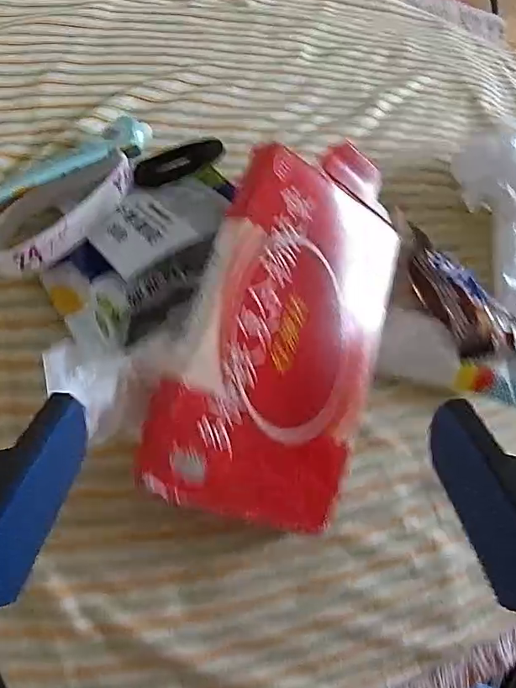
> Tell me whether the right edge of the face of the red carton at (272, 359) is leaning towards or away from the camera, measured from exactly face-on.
Away.
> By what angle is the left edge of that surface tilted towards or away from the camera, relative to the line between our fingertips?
Towards by 30 degrees.
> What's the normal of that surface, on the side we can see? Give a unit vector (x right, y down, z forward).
(0.52, -0.03, -0.86)
